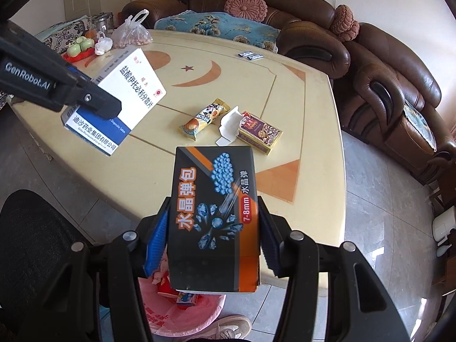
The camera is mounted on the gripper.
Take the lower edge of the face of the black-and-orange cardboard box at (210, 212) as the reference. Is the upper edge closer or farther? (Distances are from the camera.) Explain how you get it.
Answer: Normal (right, down, forward): [0.03, -0.43, -0.90]
Result: farther
